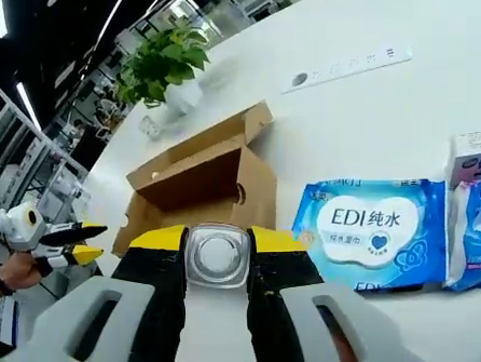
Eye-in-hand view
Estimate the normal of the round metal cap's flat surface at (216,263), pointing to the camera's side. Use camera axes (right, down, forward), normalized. x=-0.05, y=-0.12, z=-0.99
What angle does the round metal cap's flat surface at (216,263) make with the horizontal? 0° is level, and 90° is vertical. 44°
